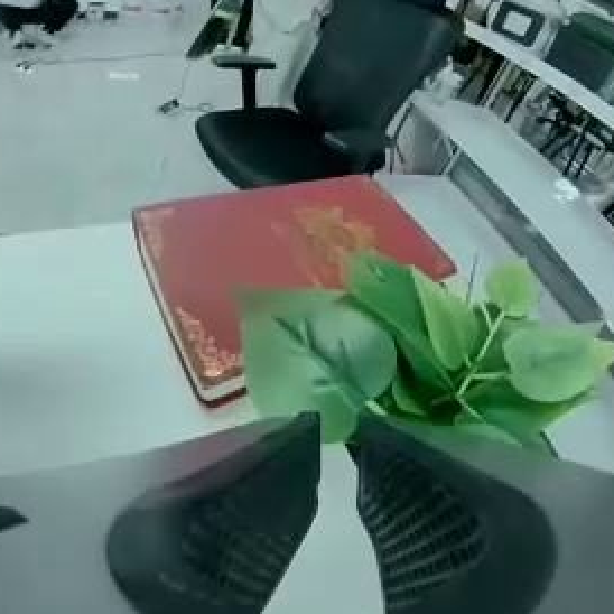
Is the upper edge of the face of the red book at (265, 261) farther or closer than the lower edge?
farther
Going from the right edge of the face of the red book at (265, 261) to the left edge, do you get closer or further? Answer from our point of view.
closer
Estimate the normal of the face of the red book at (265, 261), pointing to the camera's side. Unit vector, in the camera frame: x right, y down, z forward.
(0.27, -0.52, -0.81)
